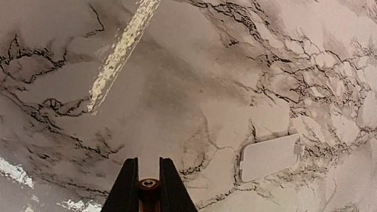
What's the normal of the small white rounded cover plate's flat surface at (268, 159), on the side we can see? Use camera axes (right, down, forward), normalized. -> (0.40, 0.16, -0.90)
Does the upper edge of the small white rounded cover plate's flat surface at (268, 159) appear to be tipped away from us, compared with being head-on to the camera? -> No.
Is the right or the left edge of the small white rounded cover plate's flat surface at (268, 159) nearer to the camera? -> The left edge.
